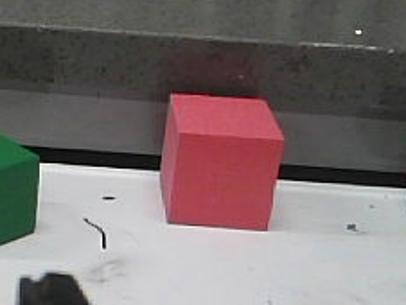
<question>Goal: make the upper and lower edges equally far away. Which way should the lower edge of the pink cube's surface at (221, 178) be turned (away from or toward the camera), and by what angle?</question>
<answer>Turn it toward the camera by 27 degrees.</answer>
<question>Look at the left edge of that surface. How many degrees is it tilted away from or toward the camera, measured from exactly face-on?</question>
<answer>Toward the camera by 8 degrees.</answer>
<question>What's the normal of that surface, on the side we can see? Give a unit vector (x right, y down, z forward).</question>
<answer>(0.11, 0.43, -0.90)</answer>
